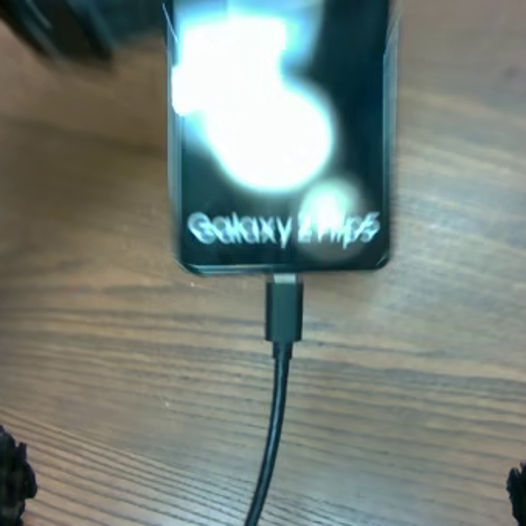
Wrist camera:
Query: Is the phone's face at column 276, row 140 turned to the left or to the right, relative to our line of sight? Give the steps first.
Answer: Normal (right, down, forward): x=0.16, y=0.01, z=-0.99
Result: To the right
